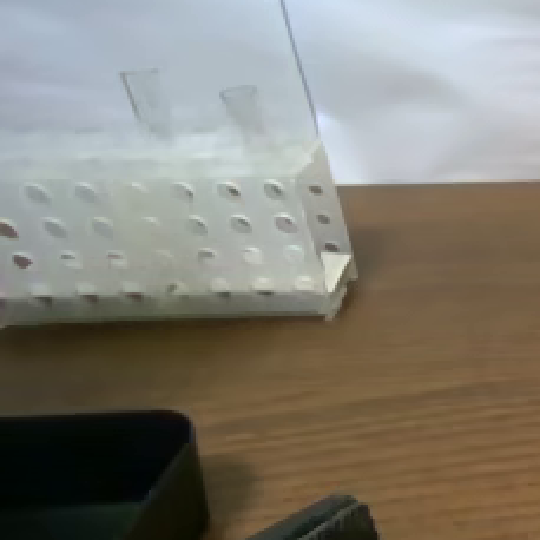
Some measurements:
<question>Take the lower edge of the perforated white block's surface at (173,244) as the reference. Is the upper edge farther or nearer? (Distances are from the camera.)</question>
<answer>Nearer.</answer>
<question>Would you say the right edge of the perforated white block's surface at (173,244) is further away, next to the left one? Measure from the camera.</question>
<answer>No.</answer>
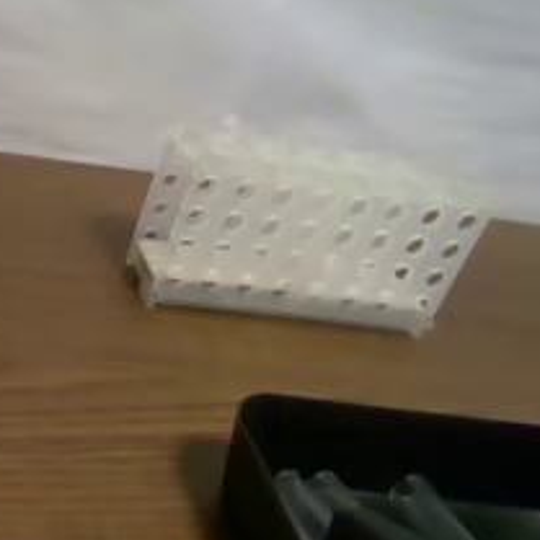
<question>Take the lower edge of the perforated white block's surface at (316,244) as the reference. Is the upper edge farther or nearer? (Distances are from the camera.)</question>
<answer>Nearer.</answer>
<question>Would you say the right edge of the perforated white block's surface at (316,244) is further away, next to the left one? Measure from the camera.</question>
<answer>Yes.</answer>
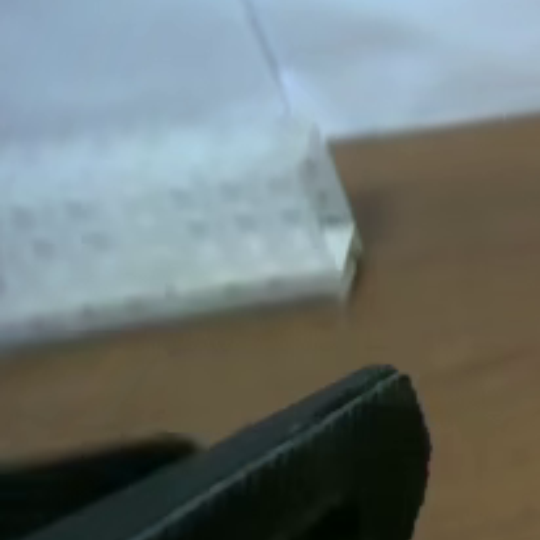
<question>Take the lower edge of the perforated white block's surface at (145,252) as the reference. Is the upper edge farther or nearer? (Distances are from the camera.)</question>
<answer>Nearer.</answer>
